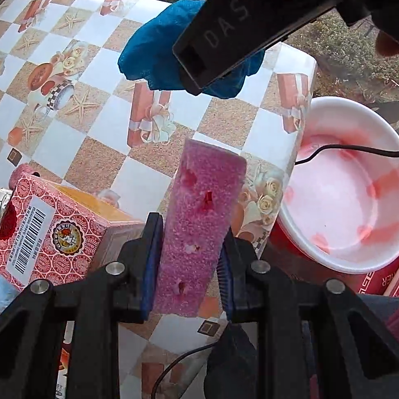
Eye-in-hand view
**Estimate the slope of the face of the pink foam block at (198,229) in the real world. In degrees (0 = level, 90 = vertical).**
19°

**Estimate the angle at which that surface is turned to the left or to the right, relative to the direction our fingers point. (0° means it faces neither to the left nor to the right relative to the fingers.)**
to the right by 3°

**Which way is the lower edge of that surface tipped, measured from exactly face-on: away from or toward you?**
away from me

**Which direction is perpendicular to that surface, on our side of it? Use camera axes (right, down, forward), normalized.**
x=0.11, y=0.25, z=-0.96

